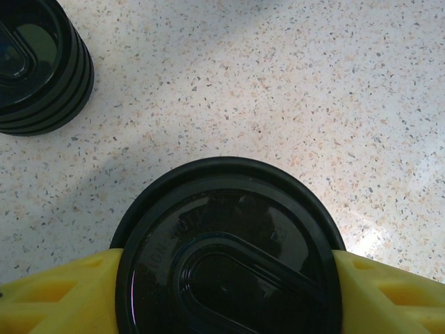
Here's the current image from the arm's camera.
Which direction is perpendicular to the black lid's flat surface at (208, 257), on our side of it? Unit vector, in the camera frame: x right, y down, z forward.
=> x=0.05, y=-0.23, z=-0.97
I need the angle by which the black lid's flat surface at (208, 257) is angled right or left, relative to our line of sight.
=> 0 degrees
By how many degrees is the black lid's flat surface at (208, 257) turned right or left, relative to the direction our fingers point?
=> Right by 6 degrees
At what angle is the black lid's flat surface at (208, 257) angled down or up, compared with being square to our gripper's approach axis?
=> Up by 41 degrees
